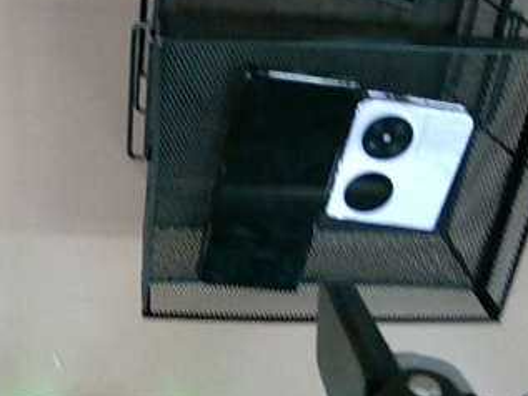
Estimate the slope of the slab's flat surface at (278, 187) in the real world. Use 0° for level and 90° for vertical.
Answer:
1 degree
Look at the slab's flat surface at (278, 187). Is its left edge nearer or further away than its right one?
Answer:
nearer
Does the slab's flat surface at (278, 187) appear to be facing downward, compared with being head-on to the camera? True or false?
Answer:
true
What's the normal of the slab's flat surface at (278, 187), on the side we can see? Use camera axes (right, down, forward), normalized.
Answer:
x=0.14, y=0.57, z=-0.81
